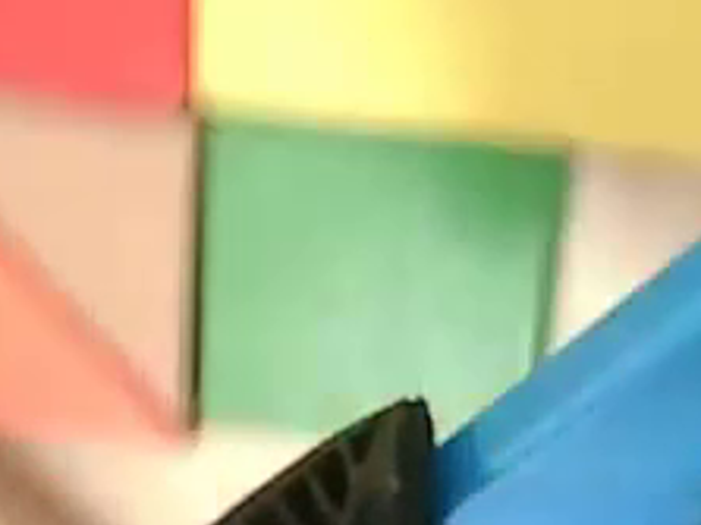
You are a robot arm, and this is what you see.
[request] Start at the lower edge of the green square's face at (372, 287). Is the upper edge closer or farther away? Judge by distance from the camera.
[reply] closer
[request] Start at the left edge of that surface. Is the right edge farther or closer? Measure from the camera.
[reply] closer
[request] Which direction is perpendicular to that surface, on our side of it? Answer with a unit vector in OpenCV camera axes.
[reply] x=-0.25, y=0.43, z=-0.87
